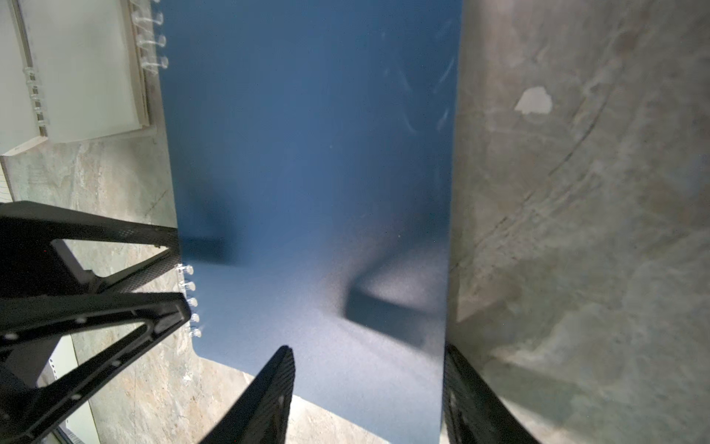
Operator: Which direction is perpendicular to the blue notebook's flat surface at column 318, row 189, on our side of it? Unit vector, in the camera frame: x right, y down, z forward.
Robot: (-0.42, 0.24, -0.88)
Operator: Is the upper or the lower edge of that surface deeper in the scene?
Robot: Lower
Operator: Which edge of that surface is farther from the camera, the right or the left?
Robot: Left
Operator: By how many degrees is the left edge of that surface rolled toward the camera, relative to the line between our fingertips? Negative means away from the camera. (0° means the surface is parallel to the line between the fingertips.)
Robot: -23
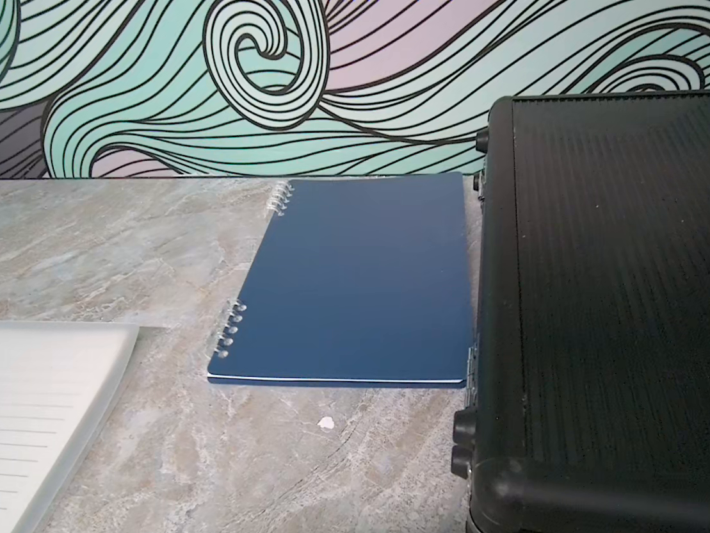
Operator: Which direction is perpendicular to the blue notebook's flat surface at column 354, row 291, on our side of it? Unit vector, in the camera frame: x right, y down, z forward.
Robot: (-0.07, -0.82, -0.56)
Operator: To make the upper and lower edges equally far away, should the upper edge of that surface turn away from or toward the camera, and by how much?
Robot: Turn it 53° toward the camera
